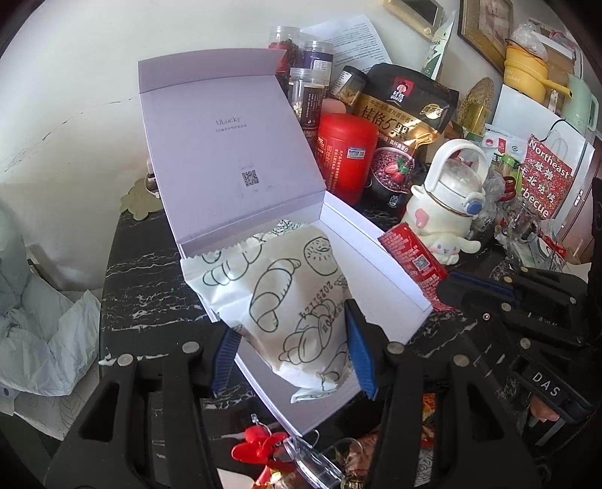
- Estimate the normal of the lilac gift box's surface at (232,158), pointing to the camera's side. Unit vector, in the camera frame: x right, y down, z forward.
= [0.49, -0.11, -0.87]
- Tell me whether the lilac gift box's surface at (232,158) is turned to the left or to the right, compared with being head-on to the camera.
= To the right.
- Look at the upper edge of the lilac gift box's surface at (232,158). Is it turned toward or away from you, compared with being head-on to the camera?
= Away from me.
